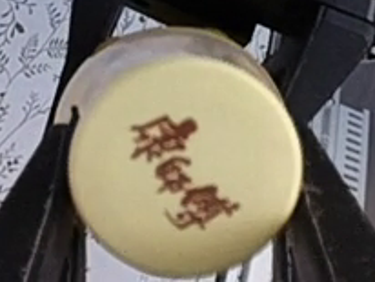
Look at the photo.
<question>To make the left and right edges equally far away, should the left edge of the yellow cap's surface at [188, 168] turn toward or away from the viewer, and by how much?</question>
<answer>0 deg</answer>
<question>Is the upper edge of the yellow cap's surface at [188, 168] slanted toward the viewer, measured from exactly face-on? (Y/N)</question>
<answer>Y</answer>
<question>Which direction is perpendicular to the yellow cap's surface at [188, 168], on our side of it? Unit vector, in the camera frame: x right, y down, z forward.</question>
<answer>[0.00, 0.13, -0.99]</answer>
